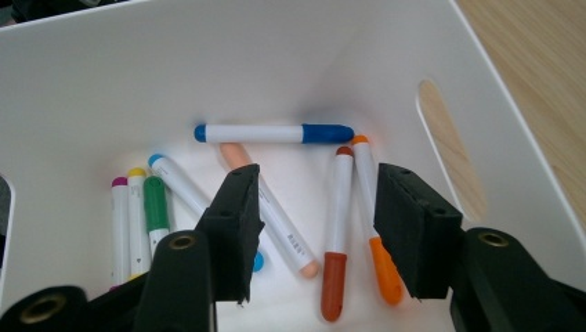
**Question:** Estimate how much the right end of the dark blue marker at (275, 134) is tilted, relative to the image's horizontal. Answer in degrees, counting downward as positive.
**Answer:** 1

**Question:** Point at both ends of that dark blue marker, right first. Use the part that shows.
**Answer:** (354, 135) and (194, 133)

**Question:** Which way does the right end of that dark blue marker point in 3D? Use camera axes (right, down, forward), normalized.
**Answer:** [1.00, 0.01, 0.02]

